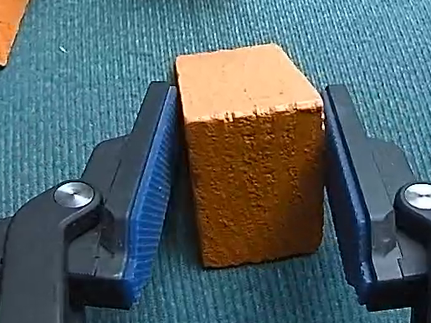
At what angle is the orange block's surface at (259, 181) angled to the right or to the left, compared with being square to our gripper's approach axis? right by 7°
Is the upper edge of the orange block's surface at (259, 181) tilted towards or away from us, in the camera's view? towards
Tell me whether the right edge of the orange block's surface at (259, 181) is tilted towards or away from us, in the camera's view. away
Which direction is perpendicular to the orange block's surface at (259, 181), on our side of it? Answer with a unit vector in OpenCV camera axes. (0.07, 0.48, -0.87)
